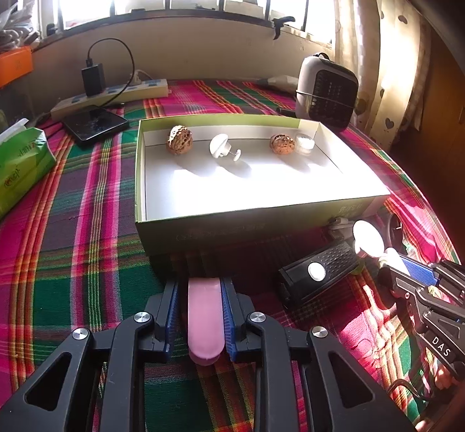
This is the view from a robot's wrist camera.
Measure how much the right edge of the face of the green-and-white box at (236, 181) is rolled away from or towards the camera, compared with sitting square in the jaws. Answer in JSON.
{"direction": "away", "degrees": 1}
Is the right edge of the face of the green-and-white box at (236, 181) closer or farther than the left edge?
Farther.
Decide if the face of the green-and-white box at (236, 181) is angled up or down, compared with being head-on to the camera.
Up.
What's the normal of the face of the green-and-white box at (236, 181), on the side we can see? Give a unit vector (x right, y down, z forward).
(0.16, -0.62, -0.76)
